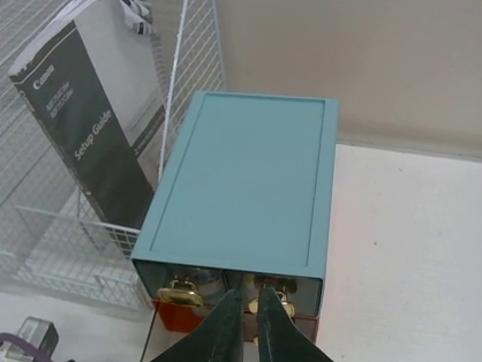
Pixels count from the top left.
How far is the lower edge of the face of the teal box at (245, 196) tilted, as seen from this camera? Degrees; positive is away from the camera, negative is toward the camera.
-41
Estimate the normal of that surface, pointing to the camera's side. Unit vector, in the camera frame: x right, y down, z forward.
(-0.09, -0.68, -0.72)
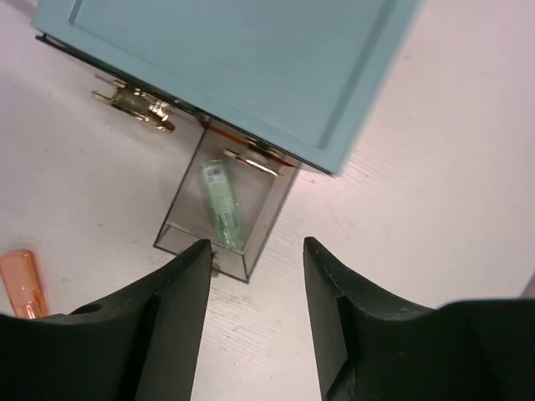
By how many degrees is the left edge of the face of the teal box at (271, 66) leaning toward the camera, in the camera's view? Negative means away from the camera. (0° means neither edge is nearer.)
8
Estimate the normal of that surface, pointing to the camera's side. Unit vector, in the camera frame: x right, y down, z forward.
(0.12, 0.13, -0.98)
